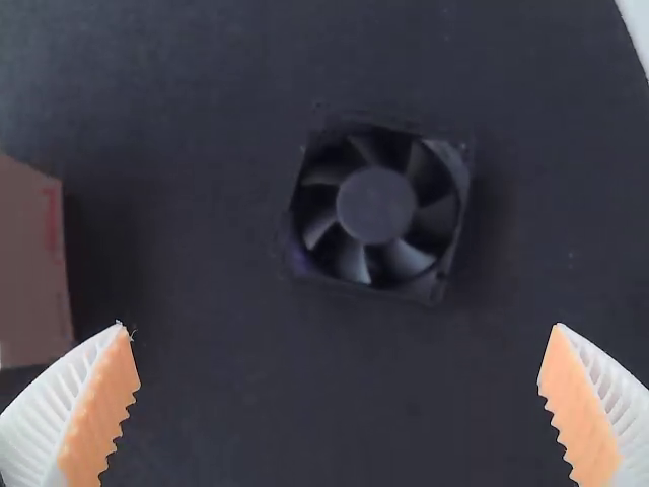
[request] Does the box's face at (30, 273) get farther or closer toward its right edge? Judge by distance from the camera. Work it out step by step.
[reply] Normal (right, down, forward): x=0.99, y=-0.17, z=-0.02
Result: farther
